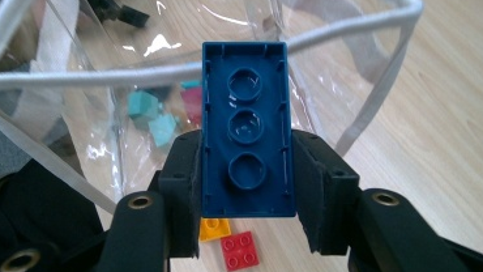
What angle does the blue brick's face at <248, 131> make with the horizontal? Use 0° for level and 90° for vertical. 12 degrees
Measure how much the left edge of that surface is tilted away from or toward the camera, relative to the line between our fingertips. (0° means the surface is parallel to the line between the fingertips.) 2 degrees away
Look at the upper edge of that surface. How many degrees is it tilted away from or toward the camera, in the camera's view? 12 degrees away
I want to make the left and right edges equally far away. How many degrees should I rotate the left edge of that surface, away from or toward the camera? turn it 3 degrees away from the camera
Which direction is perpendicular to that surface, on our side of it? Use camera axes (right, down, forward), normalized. [0.03, -0.19, -0.98]
